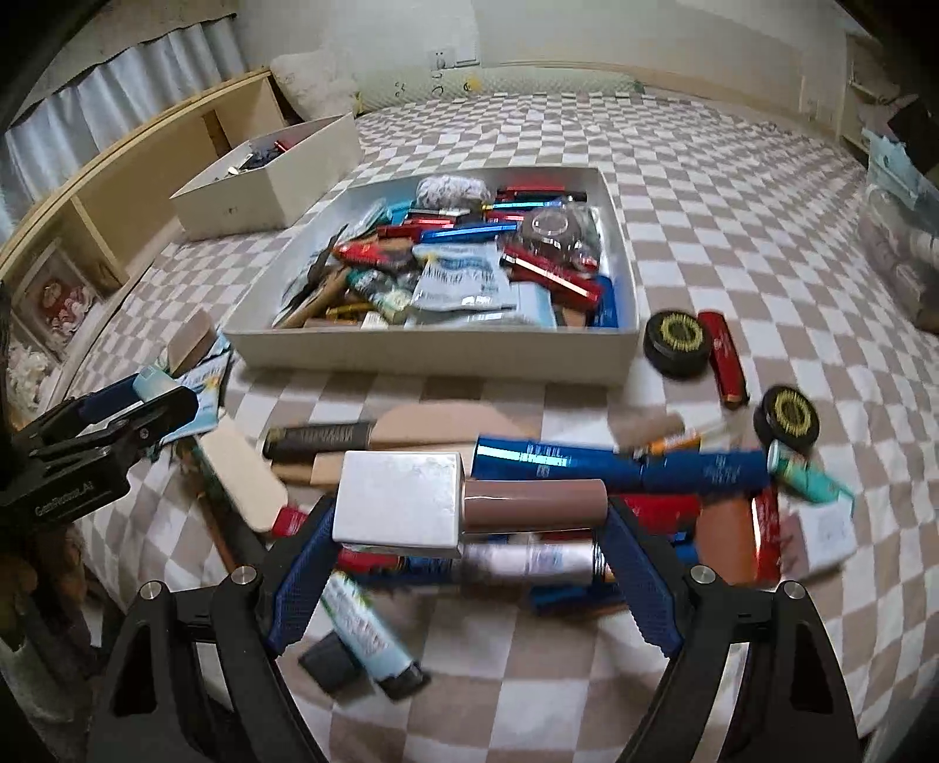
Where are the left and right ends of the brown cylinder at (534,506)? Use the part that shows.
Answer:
(462,511) and (607,499)
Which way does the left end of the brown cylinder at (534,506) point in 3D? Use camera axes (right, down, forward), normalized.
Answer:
(-1.00, 0.04, -0.01)
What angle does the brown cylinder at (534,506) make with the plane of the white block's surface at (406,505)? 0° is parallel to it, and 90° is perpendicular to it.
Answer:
3°
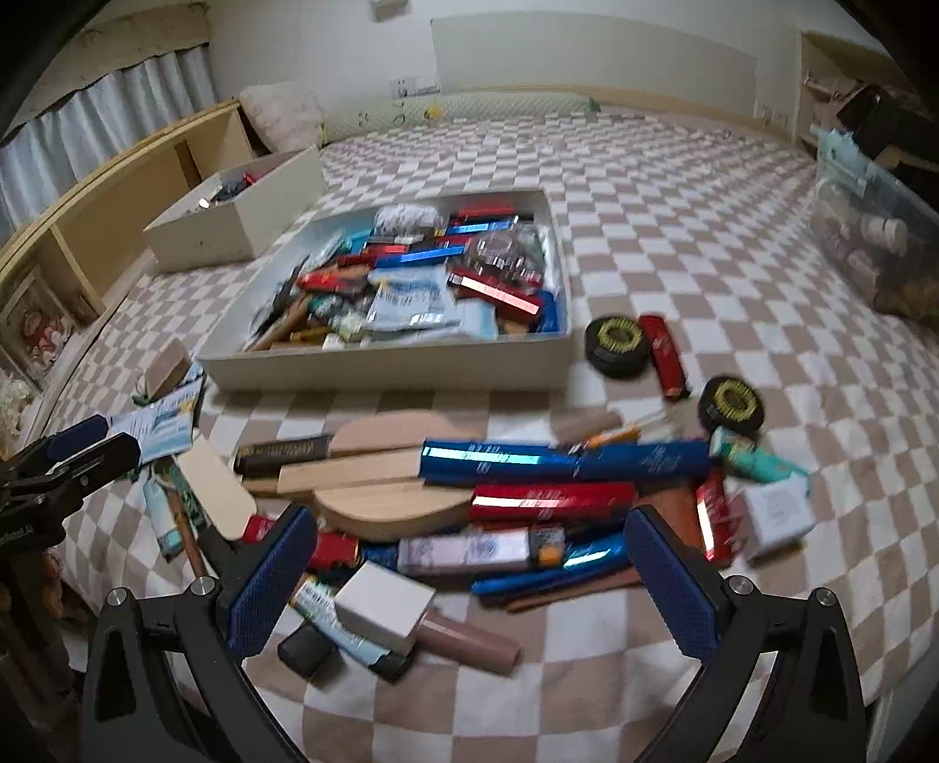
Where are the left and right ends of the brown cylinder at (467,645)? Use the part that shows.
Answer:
(418,626) and (518,661)
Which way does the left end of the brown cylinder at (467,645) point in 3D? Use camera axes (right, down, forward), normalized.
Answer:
(-0.93, -0.23, 0.29)
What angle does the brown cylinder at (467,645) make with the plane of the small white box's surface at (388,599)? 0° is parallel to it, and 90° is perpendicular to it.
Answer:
0°
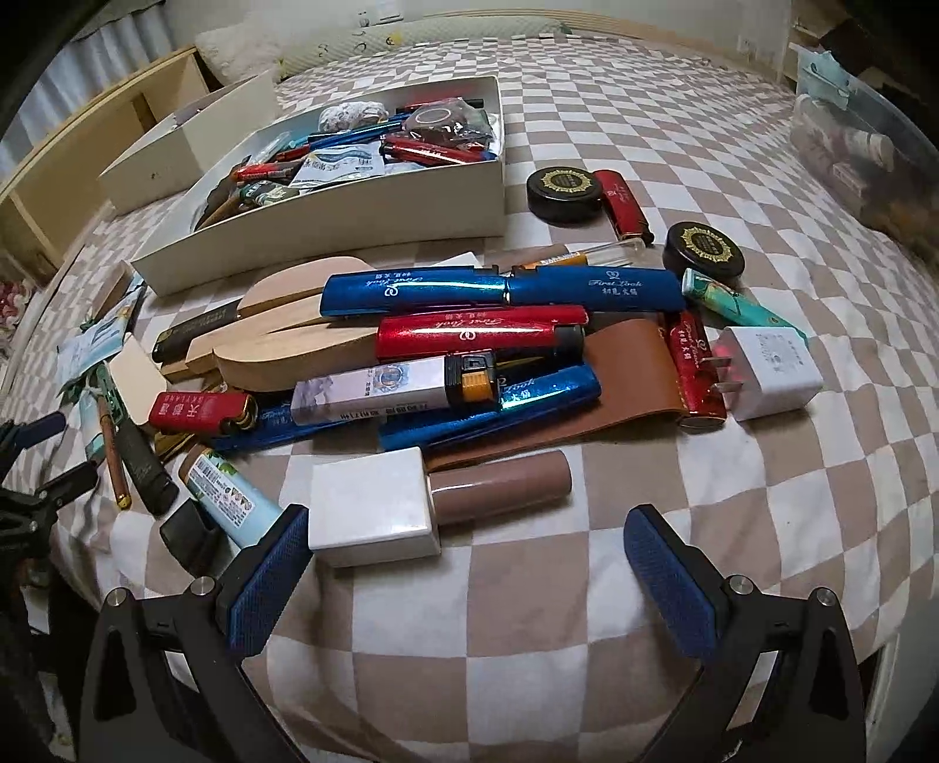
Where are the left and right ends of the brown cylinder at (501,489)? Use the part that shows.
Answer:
(431,504) and (570,471)
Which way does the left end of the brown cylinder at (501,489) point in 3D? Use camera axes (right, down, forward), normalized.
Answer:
(-0.98, 0.20, -0.07)
